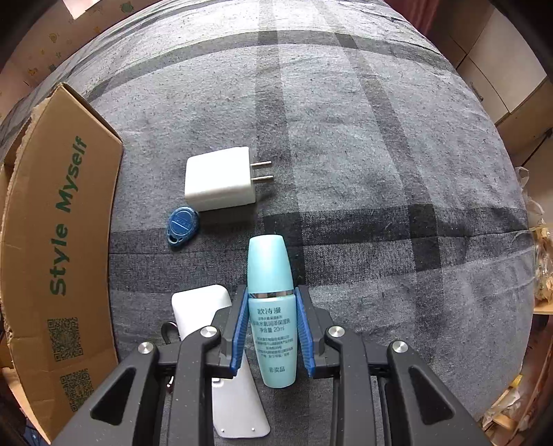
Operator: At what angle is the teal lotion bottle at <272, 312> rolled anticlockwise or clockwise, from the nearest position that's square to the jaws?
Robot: anticlockwise by 6 degrees
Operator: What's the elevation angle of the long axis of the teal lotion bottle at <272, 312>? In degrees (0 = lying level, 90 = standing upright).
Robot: 3 degrees
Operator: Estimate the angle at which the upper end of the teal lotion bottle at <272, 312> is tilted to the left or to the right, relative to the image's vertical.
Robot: to the left by 5 degrees
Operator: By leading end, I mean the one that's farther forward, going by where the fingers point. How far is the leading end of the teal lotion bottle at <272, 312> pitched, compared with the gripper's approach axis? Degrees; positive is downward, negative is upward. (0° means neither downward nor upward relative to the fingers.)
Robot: -68
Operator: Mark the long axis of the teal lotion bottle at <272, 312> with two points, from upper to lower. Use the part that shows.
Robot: <265, 235> and <279, 387>
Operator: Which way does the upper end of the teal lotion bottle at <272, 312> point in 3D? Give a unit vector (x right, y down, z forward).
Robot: x=-0.09, y=-0.98, z=0.19
